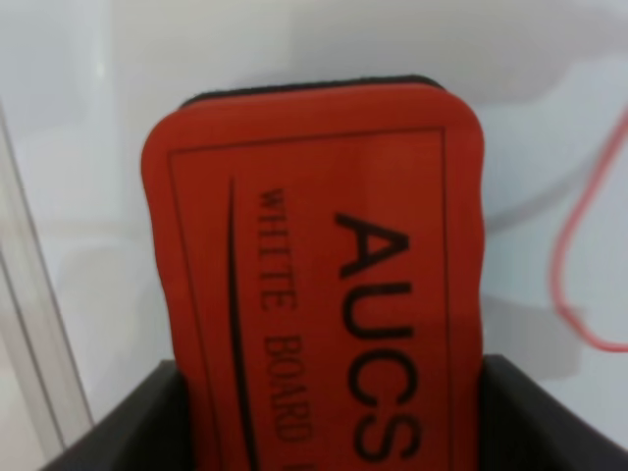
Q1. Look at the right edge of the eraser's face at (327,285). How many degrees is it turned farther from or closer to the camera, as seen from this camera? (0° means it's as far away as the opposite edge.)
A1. Farther by 2°.

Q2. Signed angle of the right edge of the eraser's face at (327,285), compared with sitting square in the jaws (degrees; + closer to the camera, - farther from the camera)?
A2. 1

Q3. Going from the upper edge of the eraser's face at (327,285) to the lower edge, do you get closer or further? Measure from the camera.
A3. Further.

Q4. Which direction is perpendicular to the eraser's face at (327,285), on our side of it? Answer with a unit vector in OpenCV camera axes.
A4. [0.02, 0.26, -0.97]

